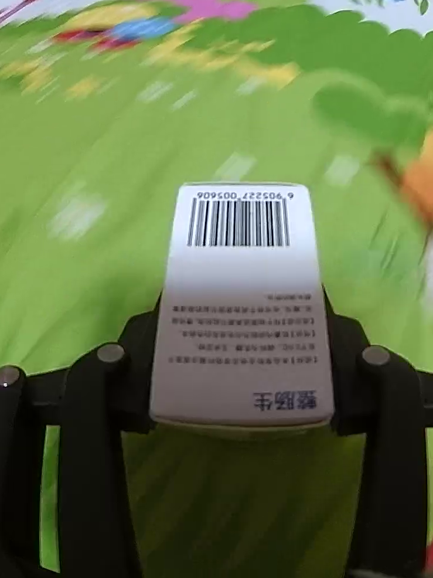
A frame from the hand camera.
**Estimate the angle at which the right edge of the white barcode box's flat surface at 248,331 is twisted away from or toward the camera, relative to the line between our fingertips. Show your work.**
Normal (right, down, forward): [-0.09, -0.47, -0.88]
Line between the fingertips: [1.00, 0.01, -0.07]
Result: toward by 2°

